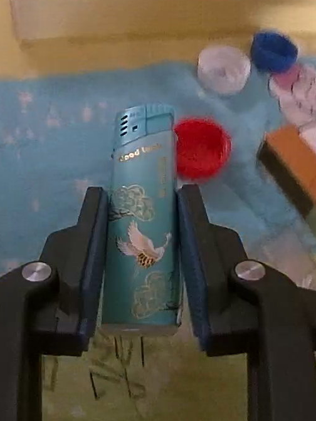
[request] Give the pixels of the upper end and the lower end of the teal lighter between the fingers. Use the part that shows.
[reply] (143, 104) and (138, 337)
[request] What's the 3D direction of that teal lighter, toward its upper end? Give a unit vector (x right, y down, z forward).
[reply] x=0.00, y=-0.94, z=0.35
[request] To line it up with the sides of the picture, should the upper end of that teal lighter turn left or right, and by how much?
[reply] turn it 1° left
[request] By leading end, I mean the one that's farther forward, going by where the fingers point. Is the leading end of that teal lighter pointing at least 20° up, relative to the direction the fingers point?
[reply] yep
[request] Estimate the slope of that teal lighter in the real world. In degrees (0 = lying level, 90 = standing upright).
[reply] 6°
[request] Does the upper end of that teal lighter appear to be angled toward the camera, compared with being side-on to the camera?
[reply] nope
